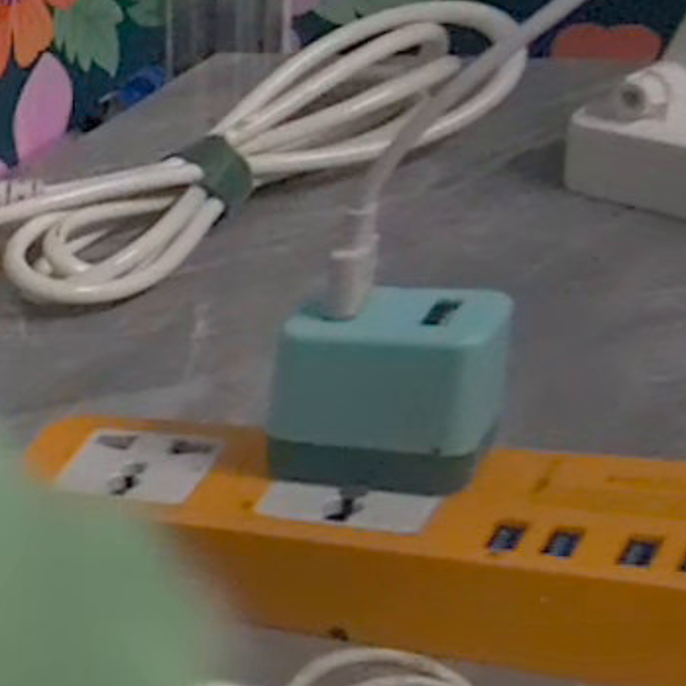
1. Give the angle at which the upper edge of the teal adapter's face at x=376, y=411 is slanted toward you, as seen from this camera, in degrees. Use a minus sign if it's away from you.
30
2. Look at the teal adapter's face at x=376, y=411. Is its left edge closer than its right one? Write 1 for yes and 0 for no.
0
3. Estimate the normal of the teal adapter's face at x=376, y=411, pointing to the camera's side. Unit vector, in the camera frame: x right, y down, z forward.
[-0.28, 0.46, -0.84]
